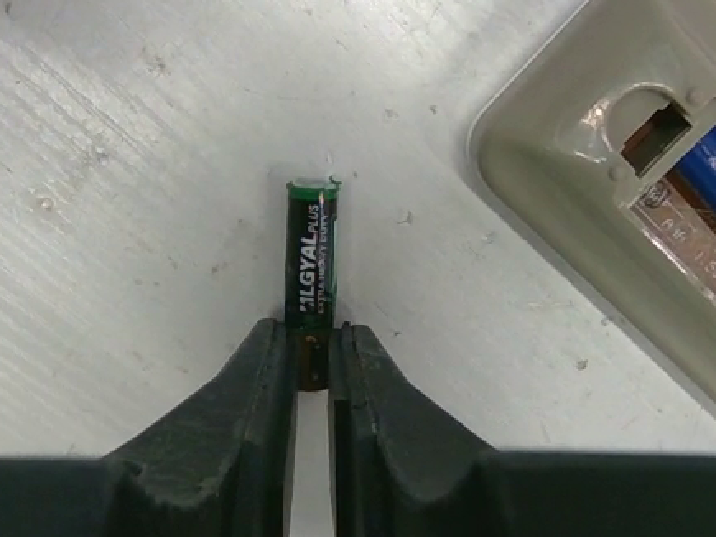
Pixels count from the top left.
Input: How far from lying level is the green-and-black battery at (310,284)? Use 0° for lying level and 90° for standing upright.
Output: 5 deg
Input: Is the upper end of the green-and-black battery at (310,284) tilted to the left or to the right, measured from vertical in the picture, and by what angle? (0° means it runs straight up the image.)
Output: 1 deg left
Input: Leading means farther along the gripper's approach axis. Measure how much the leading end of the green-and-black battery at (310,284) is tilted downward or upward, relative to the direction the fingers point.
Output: 52 deg up
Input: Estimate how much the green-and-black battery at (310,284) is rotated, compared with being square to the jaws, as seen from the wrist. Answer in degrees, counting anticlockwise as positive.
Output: 1
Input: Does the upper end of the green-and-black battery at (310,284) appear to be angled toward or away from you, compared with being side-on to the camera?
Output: toward
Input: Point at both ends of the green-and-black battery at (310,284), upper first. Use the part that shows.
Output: (309,178) and (311,391)
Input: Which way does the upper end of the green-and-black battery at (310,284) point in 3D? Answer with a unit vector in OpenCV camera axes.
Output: (0.00, -0.97, -0.24)
